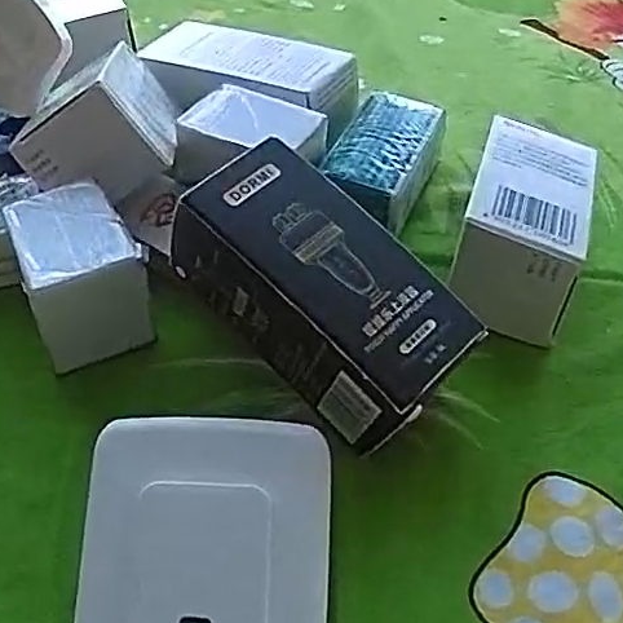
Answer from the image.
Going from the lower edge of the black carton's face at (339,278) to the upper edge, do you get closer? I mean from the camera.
No.
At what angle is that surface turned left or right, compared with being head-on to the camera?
Right by 17°.
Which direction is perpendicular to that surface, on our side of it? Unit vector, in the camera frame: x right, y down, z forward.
x=0.22, y=-0.46, z=-0.86
